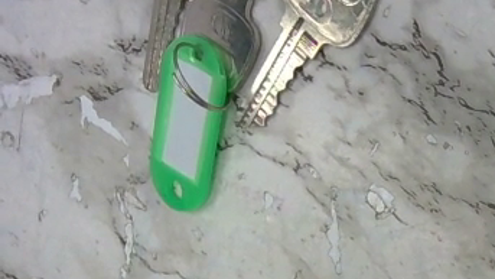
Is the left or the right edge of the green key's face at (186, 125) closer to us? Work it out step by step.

Normal (right, down, forward): (-0.67, 0.04, -0.74)
Result: right

